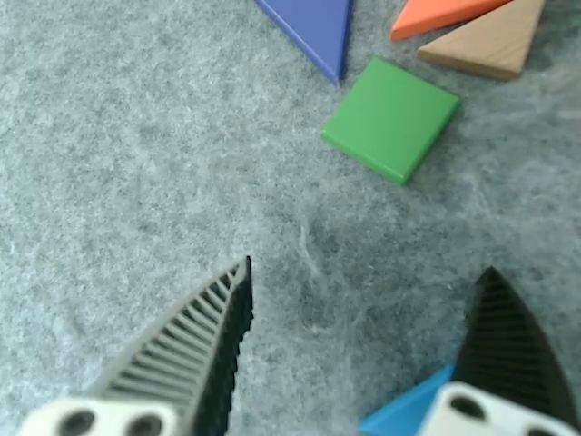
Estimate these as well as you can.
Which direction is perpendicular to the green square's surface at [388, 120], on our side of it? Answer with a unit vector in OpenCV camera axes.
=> (-0.23, -0.18, -0.96)
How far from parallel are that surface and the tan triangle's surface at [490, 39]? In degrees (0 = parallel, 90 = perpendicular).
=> 2 degrees.
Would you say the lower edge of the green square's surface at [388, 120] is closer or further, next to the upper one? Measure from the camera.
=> Closer.
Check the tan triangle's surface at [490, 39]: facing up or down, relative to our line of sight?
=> Up.
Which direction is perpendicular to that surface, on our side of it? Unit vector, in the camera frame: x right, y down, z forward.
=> (-0.24, -0.15, -0.96)
